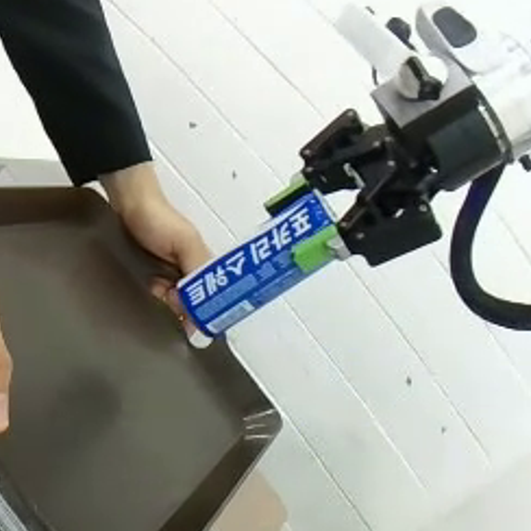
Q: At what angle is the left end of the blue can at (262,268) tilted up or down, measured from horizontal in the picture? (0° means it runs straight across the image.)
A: down by 34°
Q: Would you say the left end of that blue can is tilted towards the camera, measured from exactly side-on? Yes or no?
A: no
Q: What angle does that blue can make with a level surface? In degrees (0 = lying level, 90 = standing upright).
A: 85°
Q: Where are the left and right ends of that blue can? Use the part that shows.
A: (189,317) and (335,219)
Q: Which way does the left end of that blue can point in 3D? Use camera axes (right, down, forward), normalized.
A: [-0.80, 0.54, 0.25]
